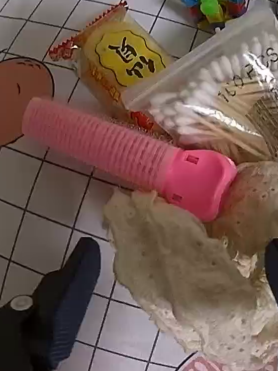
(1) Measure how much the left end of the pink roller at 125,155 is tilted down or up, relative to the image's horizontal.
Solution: up by 23 degrees
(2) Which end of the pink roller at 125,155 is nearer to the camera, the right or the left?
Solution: right
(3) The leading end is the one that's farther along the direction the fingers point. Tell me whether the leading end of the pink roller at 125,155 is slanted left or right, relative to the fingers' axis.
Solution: left
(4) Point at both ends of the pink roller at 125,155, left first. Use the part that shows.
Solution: 24,112 and 228,197
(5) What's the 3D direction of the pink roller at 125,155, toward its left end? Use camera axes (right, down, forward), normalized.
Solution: [-0.88, -0.38, 0.27]
